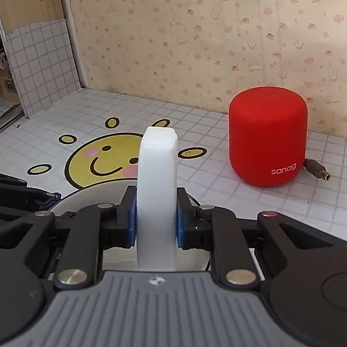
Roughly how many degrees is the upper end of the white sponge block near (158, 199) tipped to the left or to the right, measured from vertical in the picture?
right by 2°

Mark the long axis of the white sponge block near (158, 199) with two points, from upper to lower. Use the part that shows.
(160, 127) and (156, 271)

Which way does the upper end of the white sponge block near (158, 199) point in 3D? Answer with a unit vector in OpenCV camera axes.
(0.02, -1.00, -0.01)

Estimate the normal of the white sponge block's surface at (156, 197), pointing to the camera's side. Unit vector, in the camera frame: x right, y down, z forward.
(0.02, 0.01, -1.00)

